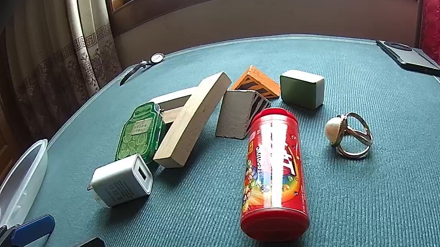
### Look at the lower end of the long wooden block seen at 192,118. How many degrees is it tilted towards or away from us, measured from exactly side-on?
29° towards us.

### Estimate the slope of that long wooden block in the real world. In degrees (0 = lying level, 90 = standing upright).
17°.

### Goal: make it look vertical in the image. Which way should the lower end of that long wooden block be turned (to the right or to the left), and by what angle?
Turn it 30° to the right.

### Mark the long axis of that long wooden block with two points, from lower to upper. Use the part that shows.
166,168 and 222,71

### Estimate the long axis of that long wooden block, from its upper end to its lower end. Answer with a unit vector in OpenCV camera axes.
x=-0.39, y=0.77, z=-0.50

